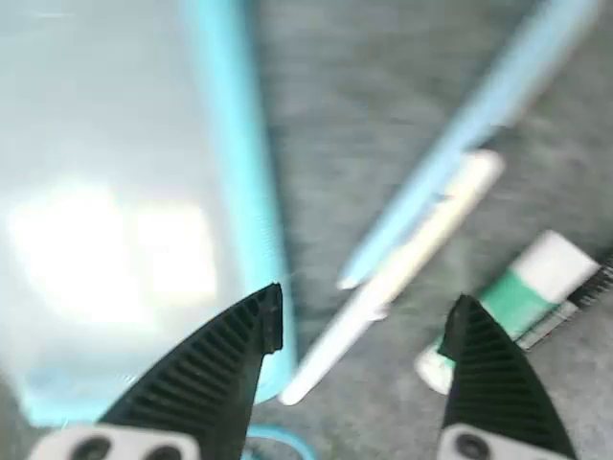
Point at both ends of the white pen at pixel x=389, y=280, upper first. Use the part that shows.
x=498, y=155 and x=283, y=403
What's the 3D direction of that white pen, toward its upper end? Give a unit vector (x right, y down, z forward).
(0.54, -0.75, -0.39)
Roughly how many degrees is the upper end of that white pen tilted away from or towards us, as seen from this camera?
towards us by 24 deg
